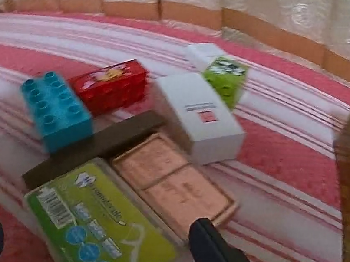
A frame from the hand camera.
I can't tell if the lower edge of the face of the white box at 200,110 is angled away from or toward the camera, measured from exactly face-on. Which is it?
Toward the camera.
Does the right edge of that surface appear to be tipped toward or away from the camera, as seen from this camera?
Away from the camera.
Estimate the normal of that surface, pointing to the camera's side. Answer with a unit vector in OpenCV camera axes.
[0.10, -0.73, -0.68]
